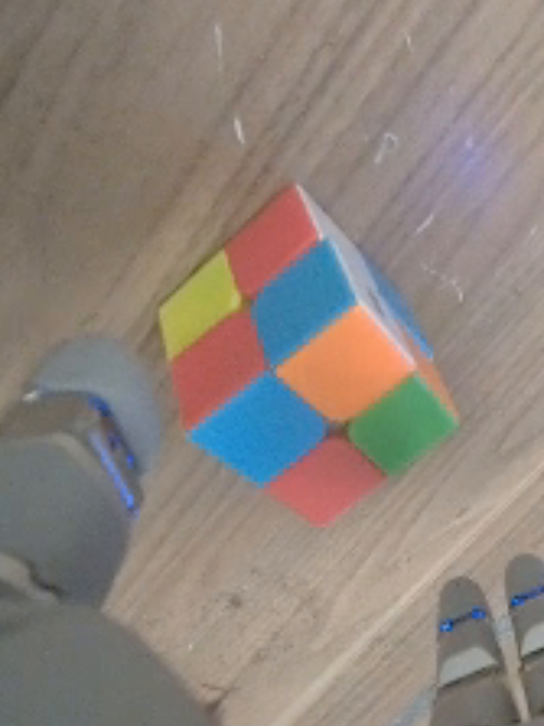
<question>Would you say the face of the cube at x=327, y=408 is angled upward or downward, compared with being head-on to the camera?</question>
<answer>Down</answer>
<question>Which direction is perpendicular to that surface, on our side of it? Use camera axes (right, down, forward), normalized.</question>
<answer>x=0.17, y=0.59, z=-0.79</answer>
